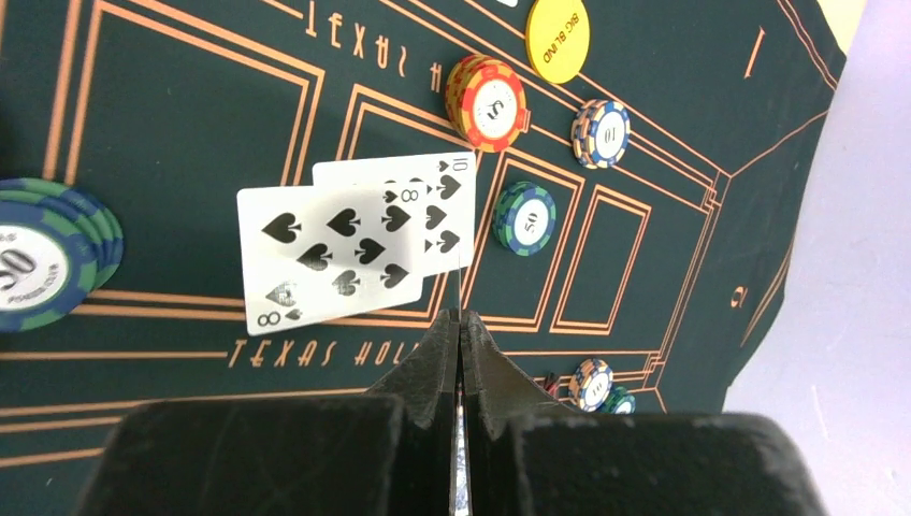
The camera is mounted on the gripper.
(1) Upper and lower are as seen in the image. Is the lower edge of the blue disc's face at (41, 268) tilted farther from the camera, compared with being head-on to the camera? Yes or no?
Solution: yes
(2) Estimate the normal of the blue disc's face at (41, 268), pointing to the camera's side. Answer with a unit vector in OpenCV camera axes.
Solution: x=0.62, y=0.27, z=-0.73
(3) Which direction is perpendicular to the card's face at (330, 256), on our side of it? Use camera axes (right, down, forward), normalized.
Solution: x=0.59, y=0.28, z=-0.76
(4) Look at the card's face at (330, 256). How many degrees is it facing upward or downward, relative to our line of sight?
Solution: down by 17°
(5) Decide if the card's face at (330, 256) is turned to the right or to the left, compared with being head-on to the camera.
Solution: right
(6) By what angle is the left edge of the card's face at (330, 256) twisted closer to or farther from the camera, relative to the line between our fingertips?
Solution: closer by 37°
